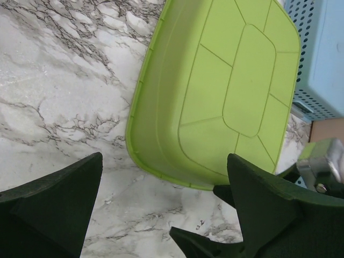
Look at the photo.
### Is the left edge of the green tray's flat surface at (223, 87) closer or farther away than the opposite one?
Closer.

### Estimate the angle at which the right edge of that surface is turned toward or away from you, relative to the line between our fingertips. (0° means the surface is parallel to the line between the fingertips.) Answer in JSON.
{"direction": "away", "degrees": 32}

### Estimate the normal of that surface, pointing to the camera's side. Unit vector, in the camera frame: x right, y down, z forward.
x=0.52, y=-0.02, z=-0.86

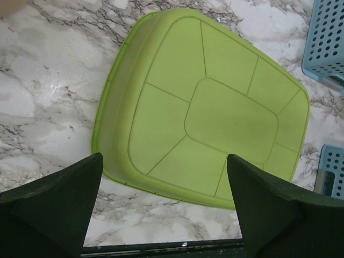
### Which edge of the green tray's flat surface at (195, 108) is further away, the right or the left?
Right.

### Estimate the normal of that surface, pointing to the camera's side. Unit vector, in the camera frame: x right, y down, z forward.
x=0.40, y=0.06, z=-0.91

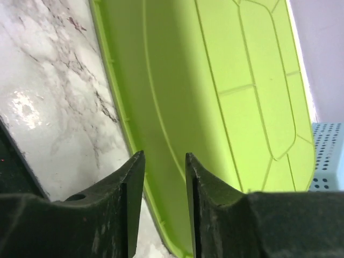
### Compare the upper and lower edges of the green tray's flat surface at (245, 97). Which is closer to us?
Lower.

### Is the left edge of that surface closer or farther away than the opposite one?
Closer.

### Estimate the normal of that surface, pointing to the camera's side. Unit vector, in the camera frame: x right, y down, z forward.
x=0.66, y=-0.10, z=-0.74

